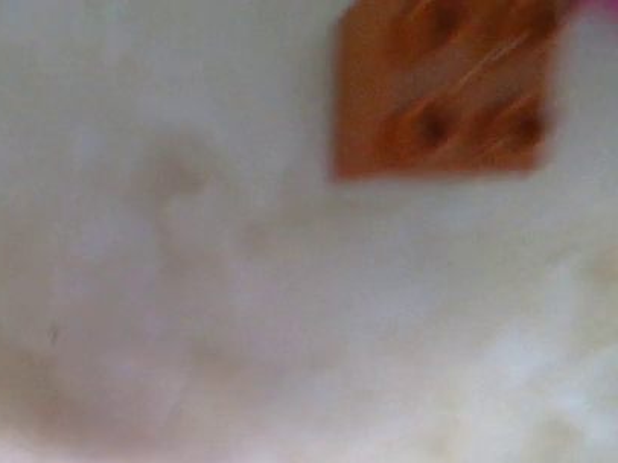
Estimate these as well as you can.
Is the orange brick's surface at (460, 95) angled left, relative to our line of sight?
no

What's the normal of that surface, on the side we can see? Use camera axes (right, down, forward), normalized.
(0.31, 0.05, -0.95)

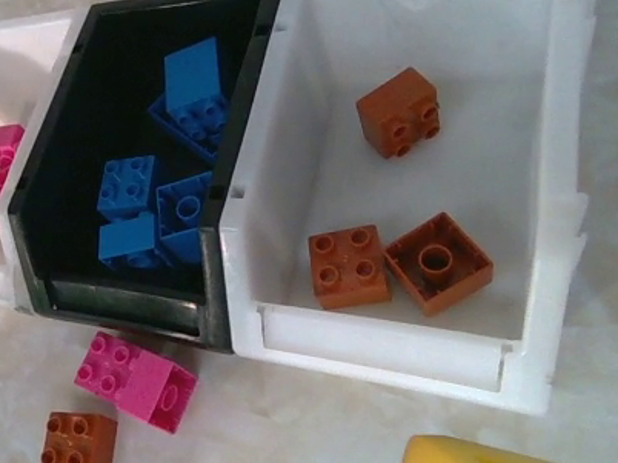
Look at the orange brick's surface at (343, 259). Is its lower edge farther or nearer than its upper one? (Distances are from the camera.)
nearer

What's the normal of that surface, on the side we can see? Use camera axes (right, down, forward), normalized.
(-0.24, -0.41, -0.88)

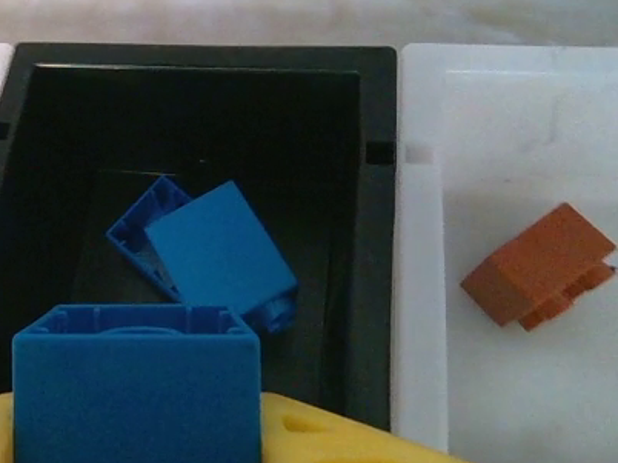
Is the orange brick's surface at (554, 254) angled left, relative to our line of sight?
no

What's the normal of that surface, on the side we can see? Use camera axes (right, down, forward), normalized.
(0.10, -0.31, -0.95)

